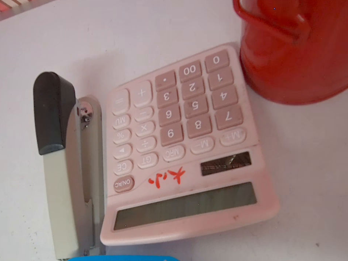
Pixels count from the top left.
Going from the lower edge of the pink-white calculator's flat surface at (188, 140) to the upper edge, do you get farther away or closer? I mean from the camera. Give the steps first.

Normal (right, down, forward): x=-0.27, y=-0.52, z=-0.81
Result: farther away

